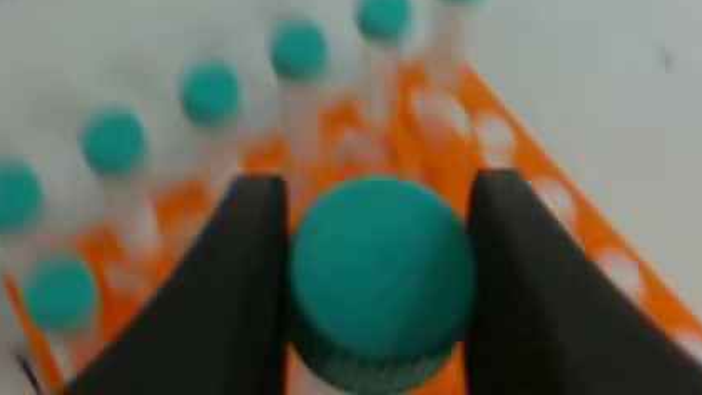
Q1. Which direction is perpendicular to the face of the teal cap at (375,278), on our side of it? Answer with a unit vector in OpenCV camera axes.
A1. (0.09, -0.53, -0.84)

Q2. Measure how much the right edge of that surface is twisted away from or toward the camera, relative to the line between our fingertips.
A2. 6 degrees away from the camera

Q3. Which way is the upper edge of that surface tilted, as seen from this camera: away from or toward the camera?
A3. away from the camera

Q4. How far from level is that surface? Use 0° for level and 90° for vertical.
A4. 3 degrees

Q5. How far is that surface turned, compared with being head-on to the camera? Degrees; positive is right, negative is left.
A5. 7

